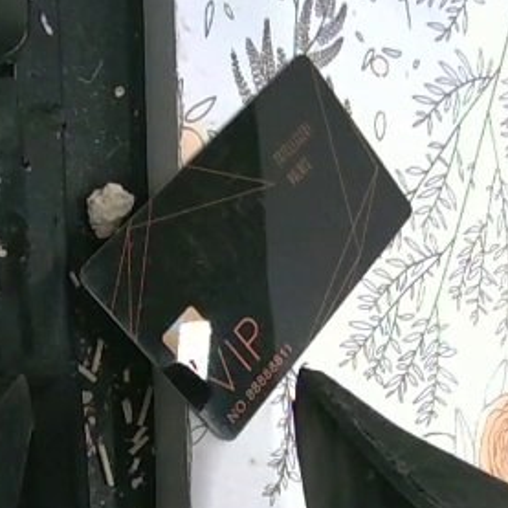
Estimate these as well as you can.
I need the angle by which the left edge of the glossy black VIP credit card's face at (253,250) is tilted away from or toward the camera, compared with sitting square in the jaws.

Toward by 27°

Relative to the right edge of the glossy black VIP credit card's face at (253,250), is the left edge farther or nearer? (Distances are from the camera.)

Nearer

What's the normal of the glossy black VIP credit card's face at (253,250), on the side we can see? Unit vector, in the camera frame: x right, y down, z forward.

x=0.56, y=-0.10, z=-0.82

